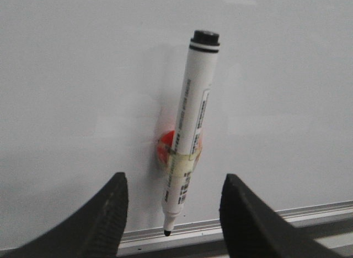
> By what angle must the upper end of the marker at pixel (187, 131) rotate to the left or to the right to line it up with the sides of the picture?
Turn it 11 degrees to the left.
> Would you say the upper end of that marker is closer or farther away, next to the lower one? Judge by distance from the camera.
Closer.
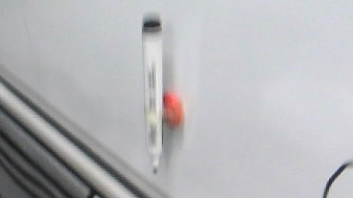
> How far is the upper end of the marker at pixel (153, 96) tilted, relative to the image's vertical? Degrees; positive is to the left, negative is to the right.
1
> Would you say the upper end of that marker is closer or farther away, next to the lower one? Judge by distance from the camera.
Closer.
